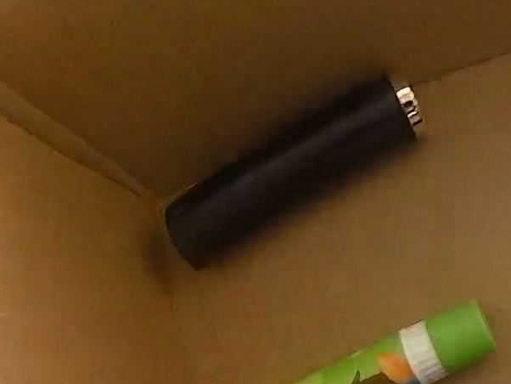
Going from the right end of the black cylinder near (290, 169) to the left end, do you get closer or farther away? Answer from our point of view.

farther away

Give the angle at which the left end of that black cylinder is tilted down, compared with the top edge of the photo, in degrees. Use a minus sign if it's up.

32

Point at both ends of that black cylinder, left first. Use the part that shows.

(172, 250) and (416, 97)

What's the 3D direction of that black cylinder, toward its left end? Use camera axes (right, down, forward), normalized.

[-0.84, 0.50, 0.23]

